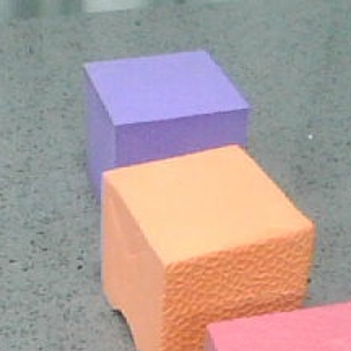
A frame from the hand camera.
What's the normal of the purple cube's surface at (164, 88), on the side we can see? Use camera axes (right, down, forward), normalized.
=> [0.03, -0.85, -0.53]
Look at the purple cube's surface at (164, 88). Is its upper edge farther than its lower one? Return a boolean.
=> true
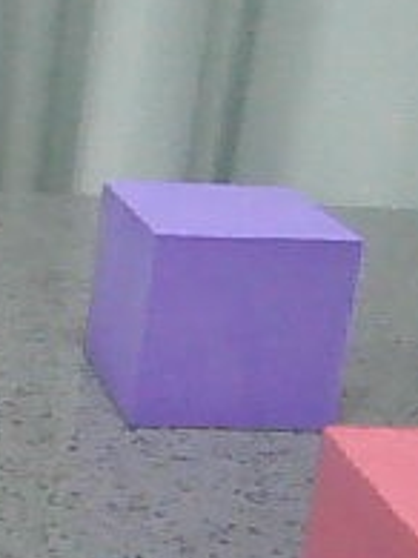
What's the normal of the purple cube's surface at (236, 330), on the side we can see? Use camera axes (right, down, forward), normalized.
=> [0.28, 0.33, -0.90]
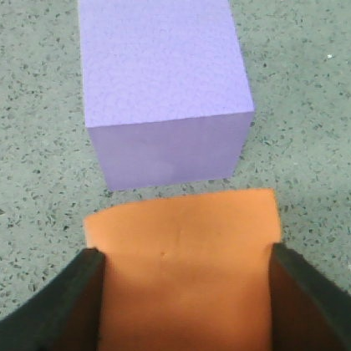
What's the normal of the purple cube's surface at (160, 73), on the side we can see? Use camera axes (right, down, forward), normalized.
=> [0.00, -0.42, -0.91]
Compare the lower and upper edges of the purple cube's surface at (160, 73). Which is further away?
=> upper
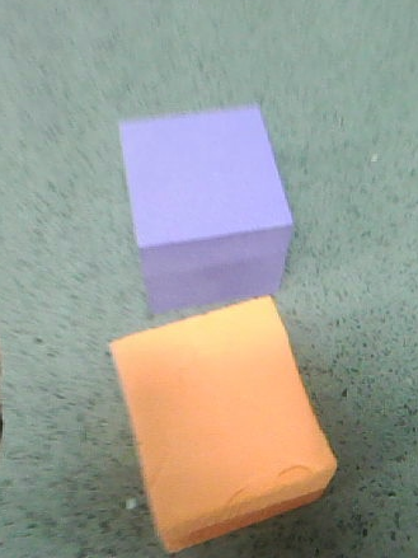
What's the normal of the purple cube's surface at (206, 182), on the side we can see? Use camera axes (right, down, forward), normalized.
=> [-0.01, -0.44, -0.90]
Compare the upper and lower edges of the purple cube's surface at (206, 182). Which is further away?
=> upper
